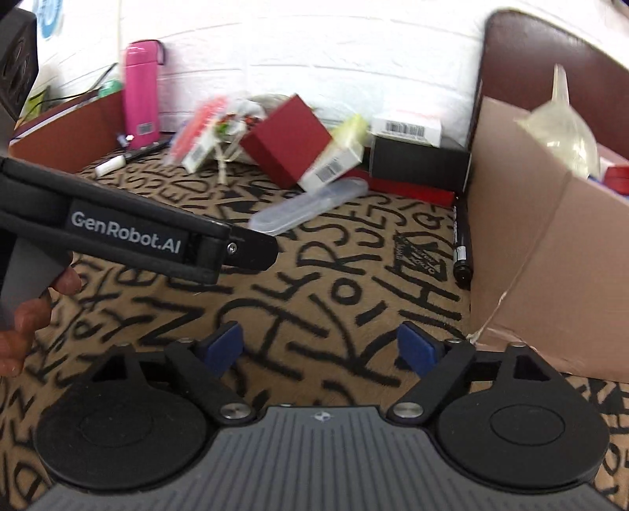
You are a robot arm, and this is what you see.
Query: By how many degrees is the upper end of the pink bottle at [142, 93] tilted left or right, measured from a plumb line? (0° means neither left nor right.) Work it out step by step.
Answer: Ends: upper [144, 40]; lower [144, 147]
Axis, lower to upper (right, down, forward): x=0.12, y=-0.80, z=-0.58
Up: x=0.03, y=-0.76, z=-0.65
Result: 7° right
